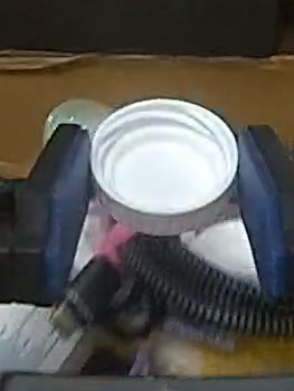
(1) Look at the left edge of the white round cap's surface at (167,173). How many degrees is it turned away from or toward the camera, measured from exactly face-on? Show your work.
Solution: Normal (right, down, forward): [-0.01, -0.42, -0.91]
Result: 0°
